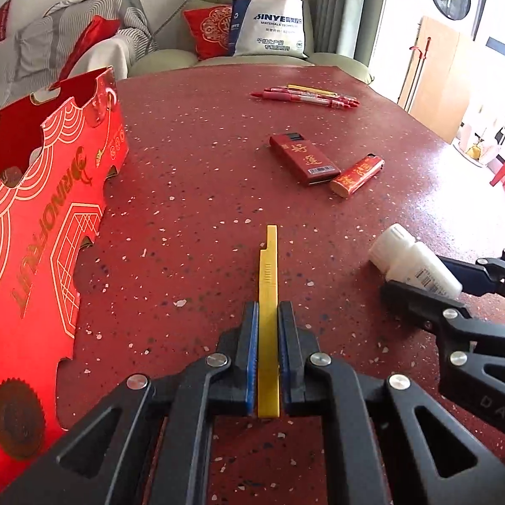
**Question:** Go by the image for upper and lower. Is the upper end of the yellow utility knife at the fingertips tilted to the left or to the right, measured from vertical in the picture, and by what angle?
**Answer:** 1° to the right

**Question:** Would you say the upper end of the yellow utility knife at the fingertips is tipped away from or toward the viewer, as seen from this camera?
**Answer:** Away from the viewer

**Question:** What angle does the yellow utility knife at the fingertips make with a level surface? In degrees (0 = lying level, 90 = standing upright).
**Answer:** 0°

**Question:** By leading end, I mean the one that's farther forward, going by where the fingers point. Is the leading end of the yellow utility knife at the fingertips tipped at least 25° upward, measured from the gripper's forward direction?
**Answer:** Yes

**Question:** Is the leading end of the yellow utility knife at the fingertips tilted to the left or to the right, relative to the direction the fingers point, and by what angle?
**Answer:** 1° to the right

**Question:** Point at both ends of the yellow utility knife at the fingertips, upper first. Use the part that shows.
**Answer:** (269, 225) and (267, 418)

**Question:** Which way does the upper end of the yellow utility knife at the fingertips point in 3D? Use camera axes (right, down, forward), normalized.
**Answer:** x=0.05, y=-0.80, z=0.60

